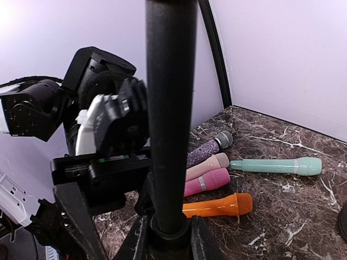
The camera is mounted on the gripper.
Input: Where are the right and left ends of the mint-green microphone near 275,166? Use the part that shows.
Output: 321,167 and 230,164
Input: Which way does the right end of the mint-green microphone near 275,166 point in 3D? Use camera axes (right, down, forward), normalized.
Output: x=0.83, y=-0.02, z=-0.56
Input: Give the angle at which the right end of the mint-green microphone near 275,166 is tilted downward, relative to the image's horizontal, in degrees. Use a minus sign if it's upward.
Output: 2
